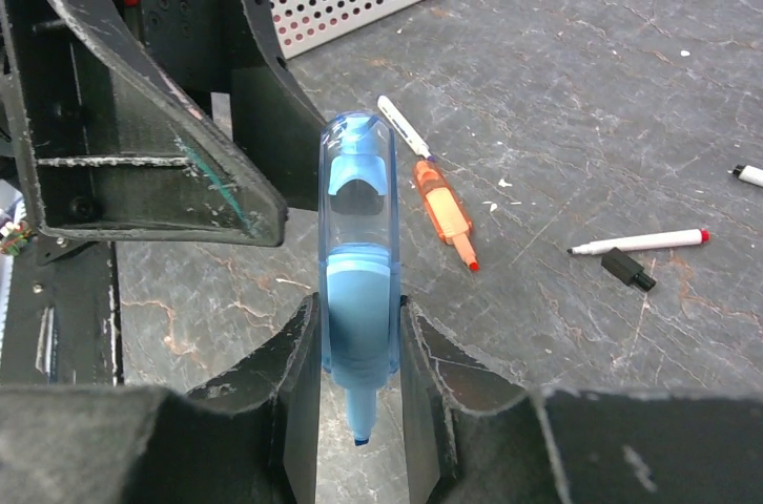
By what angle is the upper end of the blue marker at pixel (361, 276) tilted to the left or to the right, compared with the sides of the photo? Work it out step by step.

Ends: upper (361, 112); lower (360, 445)
Result: 0°.

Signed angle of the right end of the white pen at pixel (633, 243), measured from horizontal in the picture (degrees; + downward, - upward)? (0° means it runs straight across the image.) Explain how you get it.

Ends: right (709, 235); left (567, 250)
Result: -6

